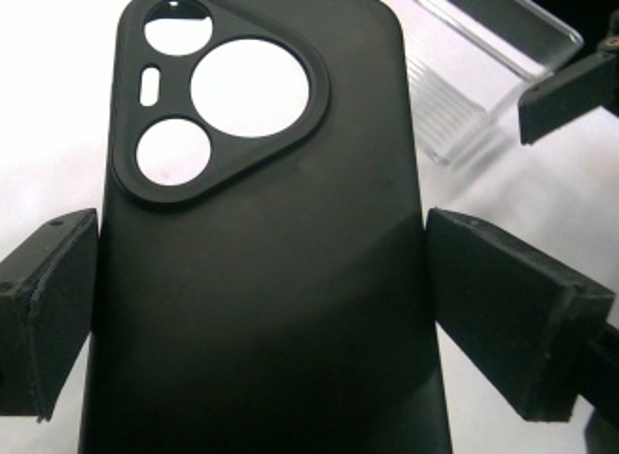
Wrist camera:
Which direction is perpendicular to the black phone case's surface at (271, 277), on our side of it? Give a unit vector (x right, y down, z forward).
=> (0.16, -0.24, -0.96)
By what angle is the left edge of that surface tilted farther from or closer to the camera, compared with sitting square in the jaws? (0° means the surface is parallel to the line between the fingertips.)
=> farther from the camera by 3 degrees
